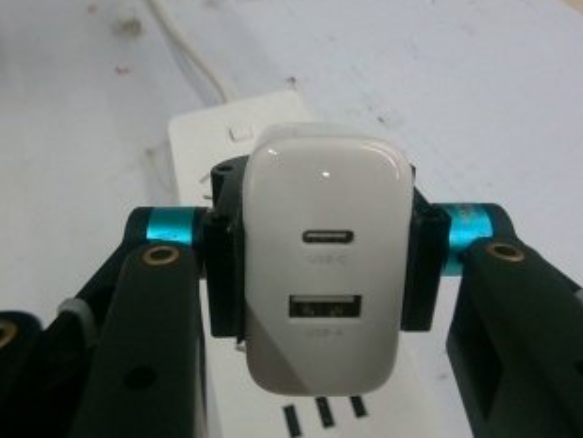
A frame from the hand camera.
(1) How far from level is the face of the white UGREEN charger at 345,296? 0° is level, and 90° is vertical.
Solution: 41°
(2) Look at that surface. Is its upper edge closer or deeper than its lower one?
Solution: closer
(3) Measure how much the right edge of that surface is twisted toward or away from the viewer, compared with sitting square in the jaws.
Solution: toward by 1°
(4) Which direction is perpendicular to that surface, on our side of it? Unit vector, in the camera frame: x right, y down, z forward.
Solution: x=0.03, y=0.20, z=-0.98
